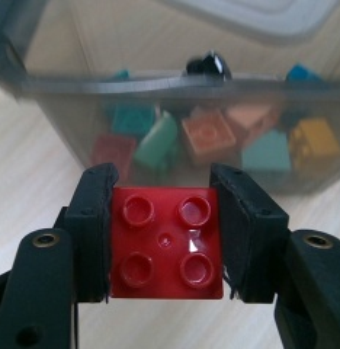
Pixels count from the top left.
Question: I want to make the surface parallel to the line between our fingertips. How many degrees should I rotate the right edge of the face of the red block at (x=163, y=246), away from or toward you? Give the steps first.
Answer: Normal (right, down, forward): x=0.16, y=-0.28, z=-0.95
Line between the fingertips: x=0.99, y=0.00, z=0.11
Result: turn it 3° toward me

